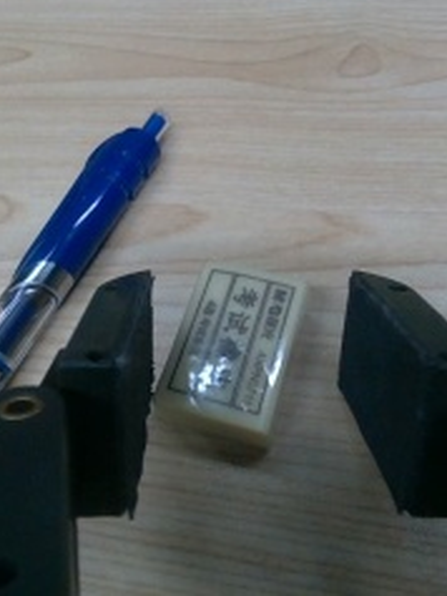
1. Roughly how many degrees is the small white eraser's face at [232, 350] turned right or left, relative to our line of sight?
left by 3 degrees
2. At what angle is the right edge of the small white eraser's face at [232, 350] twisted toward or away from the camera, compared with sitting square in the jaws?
toward by 7 degrees
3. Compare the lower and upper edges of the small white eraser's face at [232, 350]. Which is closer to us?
lower
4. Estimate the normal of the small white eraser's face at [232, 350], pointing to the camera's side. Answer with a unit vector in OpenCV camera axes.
[-0.07, -0.48, -0.88]
